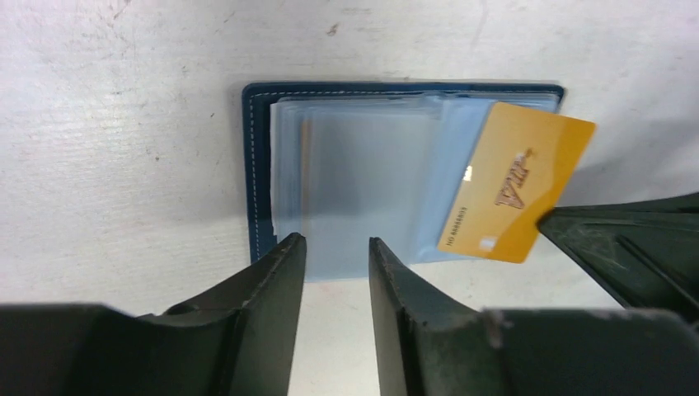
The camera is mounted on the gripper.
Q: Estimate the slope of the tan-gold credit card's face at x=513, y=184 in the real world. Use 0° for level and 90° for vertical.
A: 17°
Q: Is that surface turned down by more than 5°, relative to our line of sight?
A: yes
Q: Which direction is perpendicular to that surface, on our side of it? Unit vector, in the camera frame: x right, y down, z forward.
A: [0.04, 0.47, -0.88]
